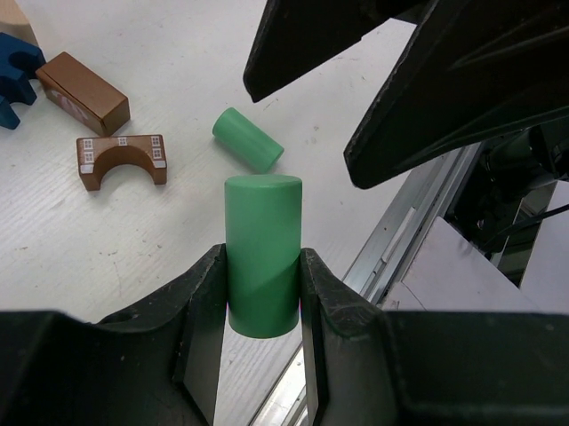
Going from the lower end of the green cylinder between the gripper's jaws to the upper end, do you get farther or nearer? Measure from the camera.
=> Nearer
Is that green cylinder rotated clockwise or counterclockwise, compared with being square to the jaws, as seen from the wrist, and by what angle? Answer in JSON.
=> {"direction": "none", "degrees": 0}
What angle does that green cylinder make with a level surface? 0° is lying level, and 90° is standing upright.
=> 29°
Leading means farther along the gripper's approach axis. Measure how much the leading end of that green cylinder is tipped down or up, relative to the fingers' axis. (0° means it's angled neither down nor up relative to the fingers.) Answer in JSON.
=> {"direction": "up", "degrees": 51}
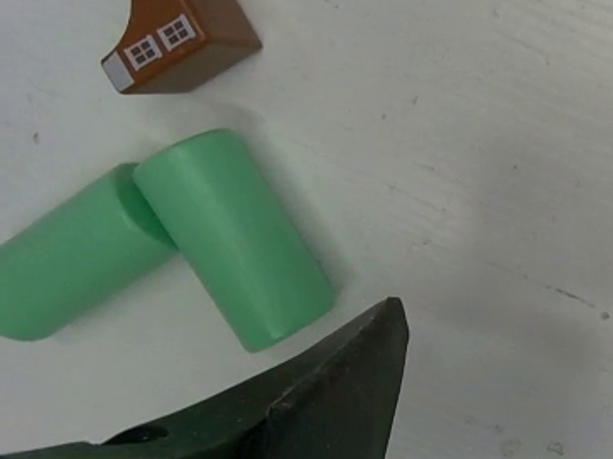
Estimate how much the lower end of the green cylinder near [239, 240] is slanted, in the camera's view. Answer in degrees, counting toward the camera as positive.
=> 2
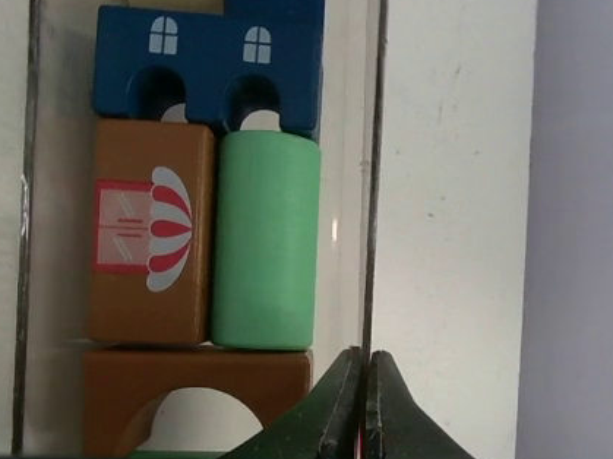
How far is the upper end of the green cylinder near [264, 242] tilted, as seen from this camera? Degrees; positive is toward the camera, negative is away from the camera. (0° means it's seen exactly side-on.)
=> -7
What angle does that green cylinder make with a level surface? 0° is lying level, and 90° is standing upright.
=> 1°
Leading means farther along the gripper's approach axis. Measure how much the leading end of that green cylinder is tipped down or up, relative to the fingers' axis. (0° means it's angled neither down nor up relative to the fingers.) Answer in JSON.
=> {"direction": "up", "degrees": 38}
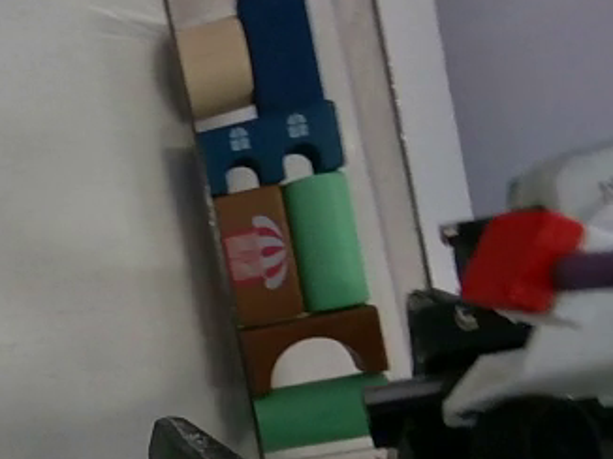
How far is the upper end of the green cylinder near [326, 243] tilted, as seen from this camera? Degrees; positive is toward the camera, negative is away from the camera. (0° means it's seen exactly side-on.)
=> 0
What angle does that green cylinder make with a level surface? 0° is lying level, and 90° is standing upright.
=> 1°
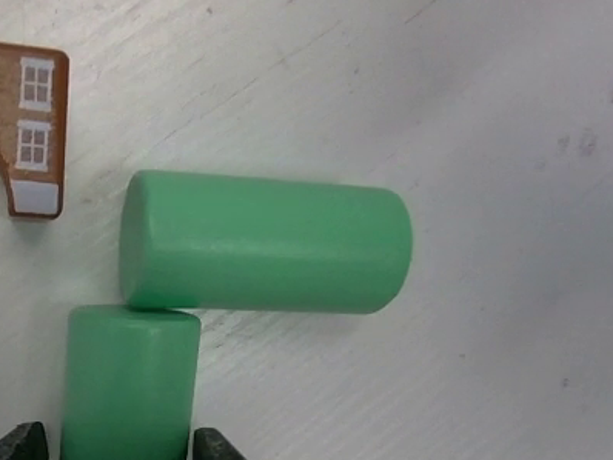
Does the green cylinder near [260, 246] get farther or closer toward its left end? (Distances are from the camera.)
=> Closer
